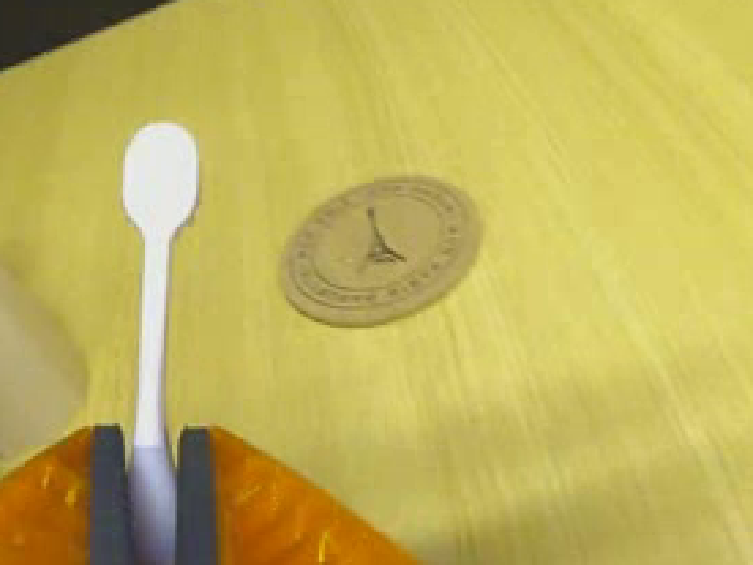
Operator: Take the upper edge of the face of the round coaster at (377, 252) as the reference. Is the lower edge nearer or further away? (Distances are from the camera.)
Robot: nearer
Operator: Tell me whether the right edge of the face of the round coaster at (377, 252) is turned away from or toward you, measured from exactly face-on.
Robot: toward
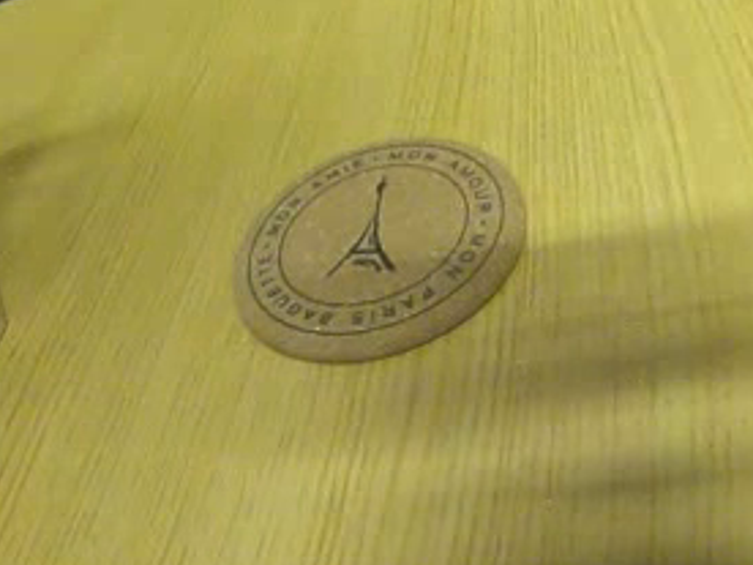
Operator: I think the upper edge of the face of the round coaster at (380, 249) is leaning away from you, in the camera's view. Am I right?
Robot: yes
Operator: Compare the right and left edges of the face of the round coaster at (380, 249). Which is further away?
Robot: left
